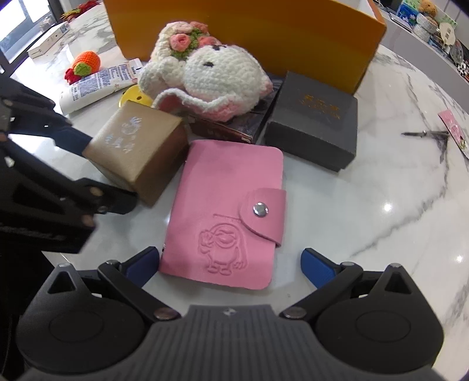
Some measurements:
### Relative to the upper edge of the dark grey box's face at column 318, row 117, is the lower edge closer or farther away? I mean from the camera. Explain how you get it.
Normal (right, down, forward): (0.03, -0.37, -0.93)
Result: closer

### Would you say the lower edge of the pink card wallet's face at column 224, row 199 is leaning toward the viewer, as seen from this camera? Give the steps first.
Normal (right, down, forward): (-0.04, -0.37, -0.93)
Result: yes

